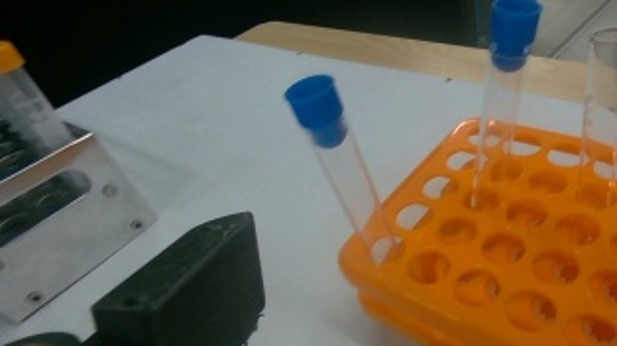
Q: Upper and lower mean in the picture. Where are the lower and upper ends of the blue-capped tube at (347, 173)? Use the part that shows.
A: (387, 259) and (303, 78)
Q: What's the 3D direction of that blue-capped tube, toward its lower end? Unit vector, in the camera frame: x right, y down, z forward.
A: [0.38, 0.72, 0.58]
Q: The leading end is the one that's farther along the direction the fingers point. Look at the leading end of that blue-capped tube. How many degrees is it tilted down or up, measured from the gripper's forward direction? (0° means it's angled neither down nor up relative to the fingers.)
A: 58° down.
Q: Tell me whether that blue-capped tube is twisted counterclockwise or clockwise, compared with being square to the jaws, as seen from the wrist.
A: Counterclockwise.
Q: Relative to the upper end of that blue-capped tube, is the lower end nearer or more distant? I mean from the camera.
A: More distant.
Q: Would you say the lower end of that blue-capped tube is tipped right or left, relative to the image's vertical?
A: Right.
